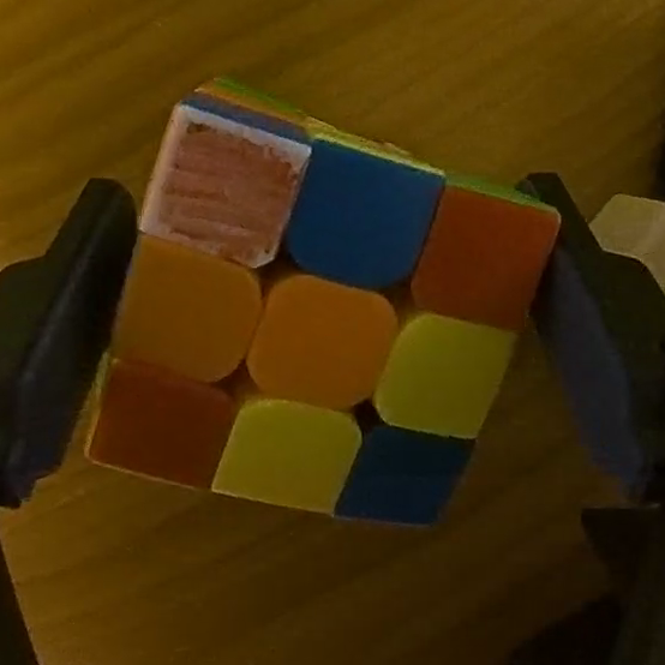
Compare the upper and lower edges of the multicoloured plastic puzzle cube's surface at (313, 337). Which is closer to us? Upper.
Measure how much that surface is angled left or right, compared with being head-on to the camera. Right by 8 degrees.
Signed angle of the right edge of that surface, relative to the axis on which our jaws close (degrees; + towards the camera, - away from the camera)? -6
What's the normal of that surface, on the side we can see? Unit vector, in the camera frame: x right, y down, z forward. x=0.15, y=0.39, z=-0.91
